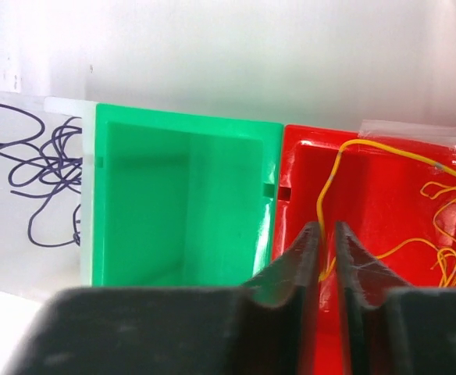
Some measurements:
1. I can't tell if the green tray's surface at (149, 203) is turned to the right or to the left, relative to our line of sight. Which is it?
To the right
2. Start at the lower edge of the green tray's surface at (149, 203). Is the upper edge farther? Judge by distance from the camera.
Nope
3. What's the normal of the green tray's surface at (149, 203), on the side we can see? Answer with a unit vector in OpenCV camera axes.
x=0.86, y=0.13, z=-0.50
